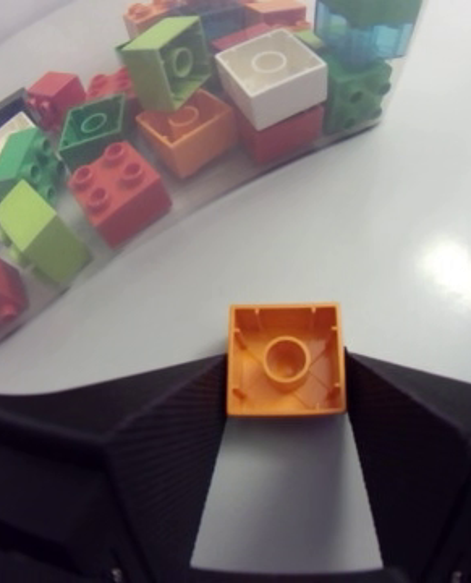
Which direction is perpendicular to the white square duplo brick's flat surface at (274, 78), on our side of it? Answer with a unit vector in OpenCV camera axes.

x=0.50, y=0.80, z=-0.34

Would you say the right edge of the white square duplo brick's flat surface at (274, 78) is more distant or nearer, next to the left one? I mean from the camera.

More distant

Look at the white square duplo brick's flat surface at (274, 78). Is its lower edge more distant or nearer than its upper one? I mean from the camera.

More distant

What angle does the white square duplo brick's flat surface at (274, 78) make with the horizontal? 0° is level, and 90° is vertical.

86°

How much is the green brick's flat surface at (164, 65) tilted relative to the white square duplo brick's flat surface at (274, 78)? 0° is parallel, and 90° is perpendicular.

2°

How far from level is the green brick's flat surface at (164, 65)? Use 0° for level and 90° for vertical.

84°

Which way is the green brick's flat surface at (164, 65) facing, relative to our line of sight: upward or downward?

Down

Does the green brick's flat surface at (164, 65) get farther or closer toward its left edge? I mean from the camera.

Closer

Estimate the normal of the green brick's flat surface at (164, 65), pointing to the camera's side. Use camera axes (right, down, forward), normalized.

x=0.52, y=0.79, z=-0.31

